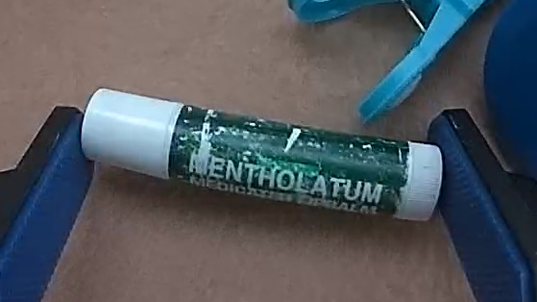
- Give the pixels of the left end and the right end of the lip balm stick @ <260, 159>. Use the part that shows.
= <83, 118> and <439, 187>
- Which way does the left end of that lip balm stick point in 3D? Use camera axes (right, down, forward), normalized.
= x=-0.98, y=-0.19, z=0.03
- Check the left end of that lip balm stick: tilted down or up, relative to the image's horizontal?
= up
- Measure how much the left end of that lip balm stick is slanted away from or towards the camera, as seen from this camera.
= away from the camera by 3 degrees
